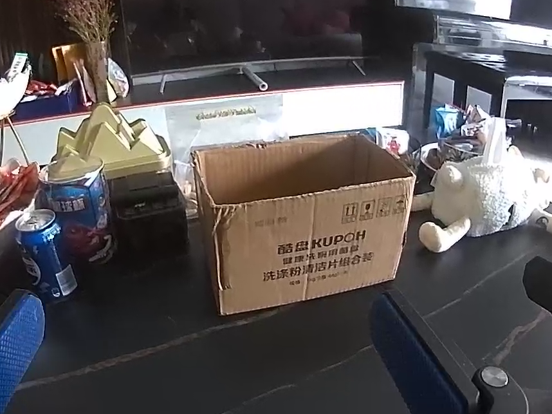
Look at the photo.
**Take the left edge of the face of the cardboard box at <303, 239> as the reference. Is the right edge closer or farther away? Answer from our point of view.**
farther away

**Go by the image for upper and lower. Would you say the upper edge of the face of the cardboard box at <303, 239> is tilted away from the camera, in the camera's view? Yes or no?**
no

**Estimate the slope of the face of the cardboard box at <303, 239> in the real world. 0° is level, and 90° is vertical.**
88 degrees

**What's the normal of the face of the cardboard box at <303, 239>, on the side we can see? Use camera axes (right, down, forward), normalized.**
(0.28, 0.50, -0.82)

